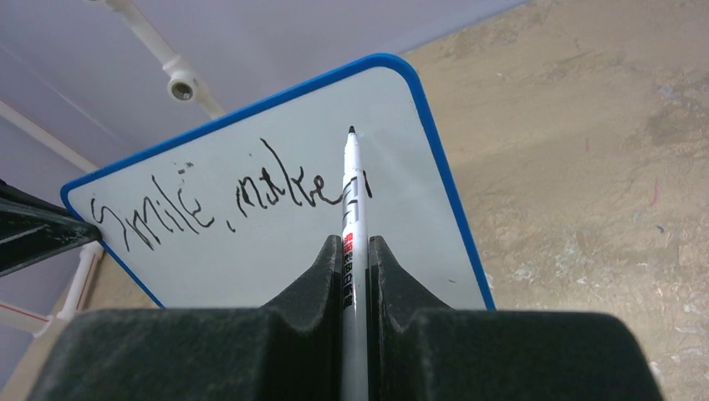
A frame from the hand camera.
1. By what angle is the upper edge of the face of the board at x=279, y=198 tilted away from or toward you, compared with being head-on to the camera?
toward me by 34 degrees
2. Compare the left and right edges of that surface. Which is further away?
the left edge
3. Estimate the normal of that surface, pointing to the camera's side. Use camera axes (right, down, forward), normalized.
(-0.23, 0.52, -0.82)
